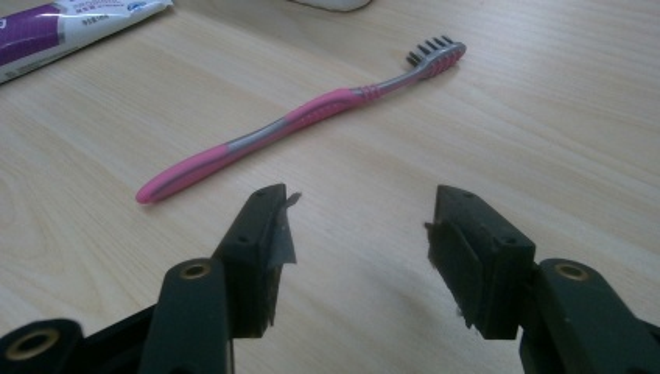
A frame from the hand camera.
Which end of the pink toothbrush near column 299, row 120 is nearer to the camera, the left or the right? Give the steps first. Ends: right column 466, row 47; left column 134, row 195
Axis, left to right (right, down, forward): (0.89, -0.43, 0.16)
Result: Left.
